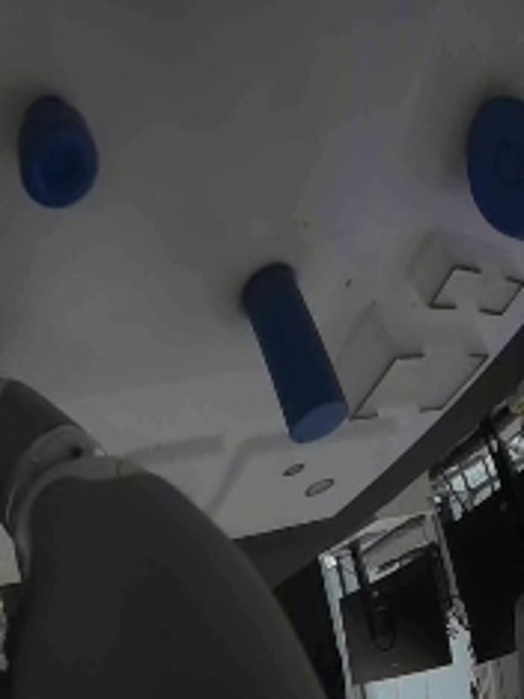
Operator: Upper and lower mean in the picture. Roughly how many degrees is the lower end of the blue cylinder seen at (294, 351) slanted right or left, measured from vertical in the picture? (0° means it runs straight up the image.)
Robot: 22 degrees right
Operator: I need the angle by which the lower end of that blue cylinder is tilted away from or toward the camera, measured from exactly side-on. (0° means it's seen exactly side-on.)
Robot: 29 degrees toward
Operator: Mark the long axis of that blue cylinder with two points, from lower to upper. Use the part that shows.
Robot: (325, 434) and (259, 271)
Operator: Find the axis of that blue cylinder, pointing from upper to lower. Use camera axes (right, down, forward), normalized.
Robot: x=0.37, y=0.78, z=-0.51
